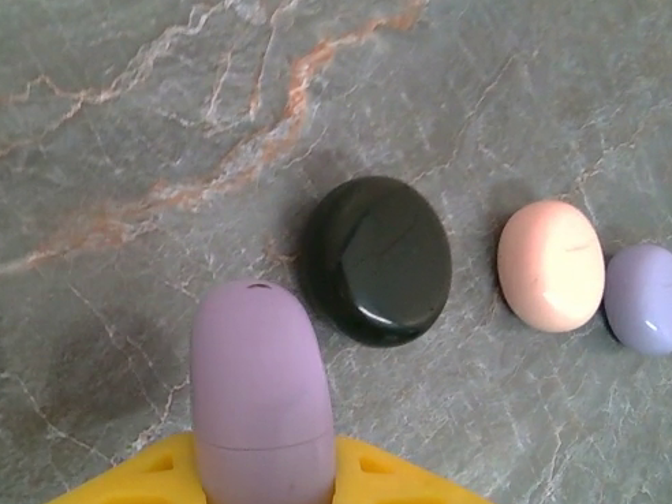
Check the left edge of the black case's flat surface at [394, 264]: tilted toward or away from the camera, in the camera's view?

Toward.

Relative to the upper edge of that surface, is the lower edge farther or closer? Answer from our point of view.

Closer.

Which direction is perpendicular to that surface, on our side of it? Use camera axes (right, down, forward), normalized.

[0.61, -0.15, -0.77]

